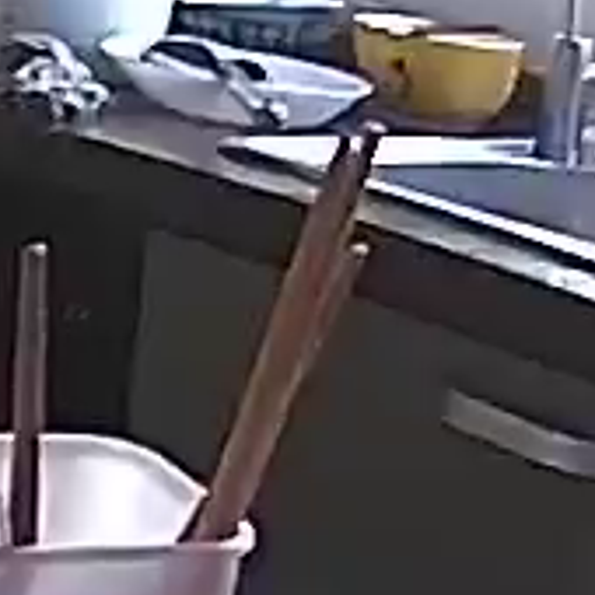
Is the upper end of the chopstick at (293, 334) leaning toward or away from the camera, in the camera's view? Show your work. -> Ends: upper (371, 119); lower (209, 547)
Axis, lower to upper (right, down, forward): x=0.36, y=-0.90, z=-0.25
Result: Toward the camera.
